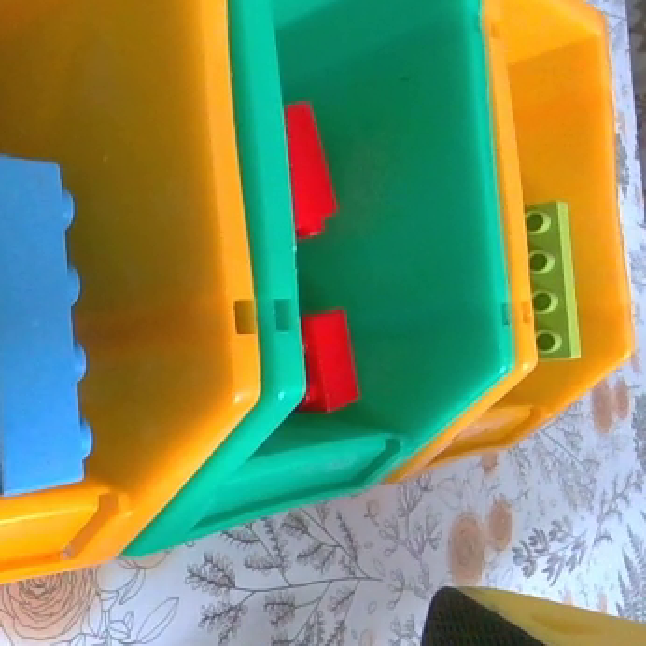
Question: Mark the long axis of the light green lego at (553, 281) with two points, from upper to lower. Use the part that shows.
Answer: (546, 201) and (559, 360)

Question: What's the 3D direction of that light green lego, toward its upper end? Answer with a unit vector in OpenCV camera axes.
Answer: x=-0.07, y=-1.00, z=0.05

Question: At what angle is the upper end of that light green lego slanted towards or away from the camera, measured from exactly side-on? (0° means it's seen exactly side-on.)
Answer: Away by 4°

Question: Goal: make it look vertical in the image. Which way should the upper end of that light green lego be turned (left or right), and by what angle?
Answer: Turn it right by 4°

